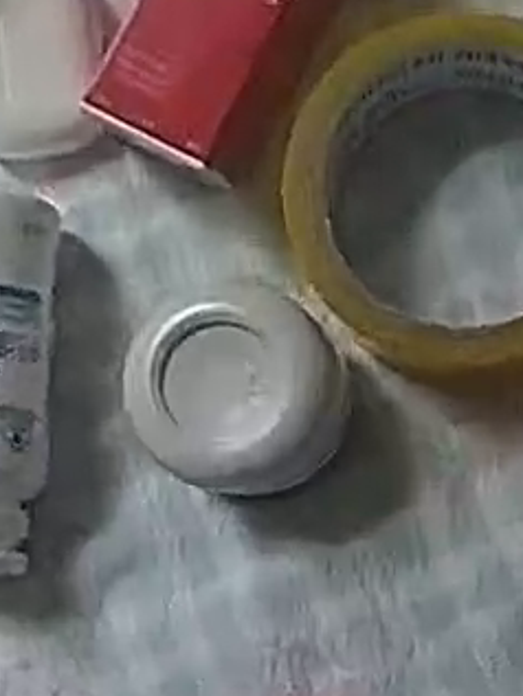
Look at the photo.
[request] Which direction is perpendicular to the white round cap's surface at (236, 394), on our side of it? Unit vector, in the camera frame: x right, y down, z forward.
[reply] [-0.26, -0.11, -0.96]
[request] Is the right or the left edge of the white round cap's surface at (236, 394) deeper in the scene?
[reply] left
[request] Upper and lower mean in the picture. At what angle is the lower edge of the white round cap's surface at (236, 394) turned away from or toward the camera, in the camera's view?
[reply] toward by 5°
